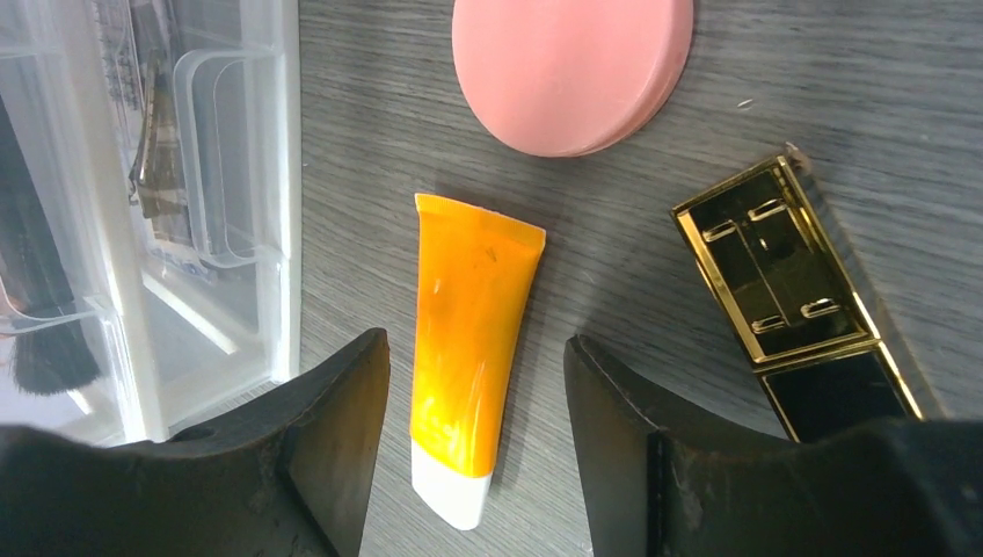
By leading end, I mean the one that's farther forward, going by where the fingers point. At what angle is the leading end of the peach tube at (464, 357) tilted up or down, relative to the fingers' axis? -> 61 deg up.
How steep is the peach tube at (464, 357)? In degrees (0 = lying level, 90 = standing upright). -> 5 deg.
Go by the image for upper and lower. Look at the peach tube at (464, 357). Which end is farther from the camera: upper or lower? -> The lower end.
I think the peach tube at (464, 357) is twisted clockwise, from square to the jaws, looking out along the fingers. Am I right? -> Yes.
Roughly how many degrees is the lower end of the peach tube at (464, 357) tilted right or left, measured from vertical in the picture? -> 8 deg left.
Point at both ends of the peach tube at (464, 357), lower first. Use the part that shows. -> (442, 527) and (485, 201)
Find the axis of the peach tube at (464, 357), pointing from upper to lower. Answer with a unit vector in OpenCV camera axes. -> x=-0.14, y=0.93, z=0.34
